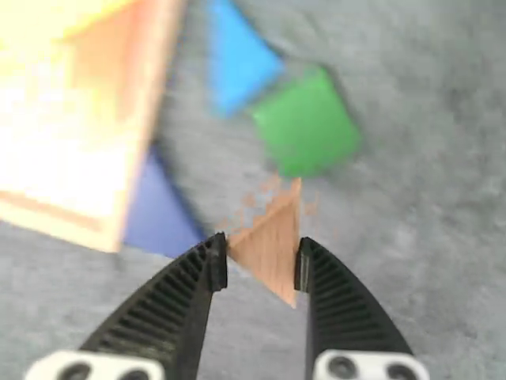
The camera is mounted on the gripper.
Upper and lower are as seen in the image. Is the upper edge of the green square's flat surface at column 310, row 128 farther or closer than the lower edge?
Closer.
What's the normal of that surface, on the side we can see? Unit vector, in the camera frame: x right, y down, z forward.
x=0.00, y=0.37, z=-0.93
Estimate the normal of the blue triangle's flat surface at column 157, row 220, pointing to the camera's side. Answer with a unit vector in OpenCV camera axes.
x=0.04, y=0.34, z=-0.94
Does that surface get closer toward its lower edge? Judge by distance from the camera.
No.
